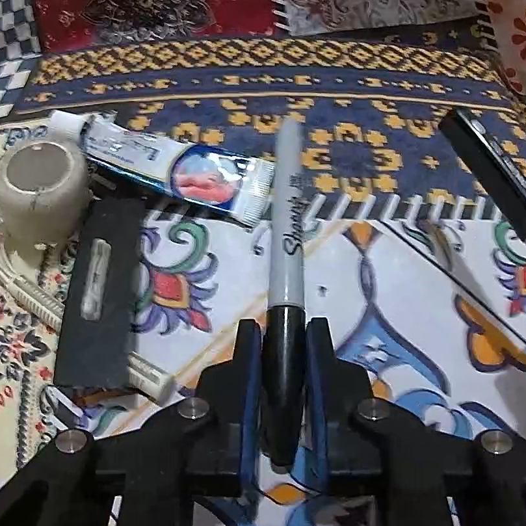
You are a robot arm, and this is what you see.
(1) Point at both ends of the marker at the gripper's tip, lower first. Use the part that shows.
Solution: (282, 467) and (290, 118)
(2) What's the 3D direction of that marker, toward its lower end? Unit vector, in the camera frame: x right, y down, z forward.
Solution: (-0.05, 0.88, -0.47)
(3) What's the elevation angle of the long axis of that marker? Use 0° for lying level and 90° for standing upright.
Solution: 4 degrees
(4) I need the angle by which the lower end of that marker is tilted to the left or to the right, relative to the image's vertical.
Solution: to the left by 1 degree
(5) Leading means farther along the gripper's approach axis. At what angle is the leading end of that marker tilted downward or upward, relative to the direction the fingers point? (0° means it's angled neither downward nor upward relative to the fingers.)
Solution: upward by 42 degrees
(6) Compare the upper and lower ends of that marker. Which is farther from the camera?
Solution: the upper end
